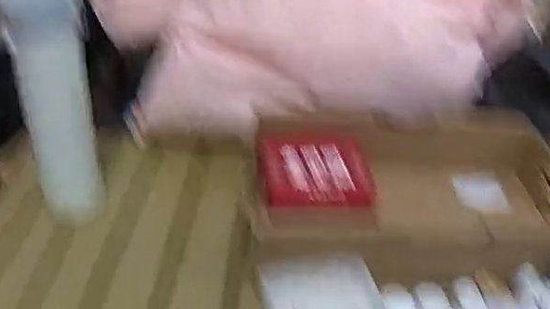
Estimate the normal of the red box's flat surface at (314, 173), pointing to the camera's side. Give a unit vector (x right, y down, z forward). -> [0.03, -0.86, -0.51]
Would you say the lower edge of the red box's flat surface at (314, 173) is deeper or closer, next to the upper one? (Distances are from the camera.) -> Closer
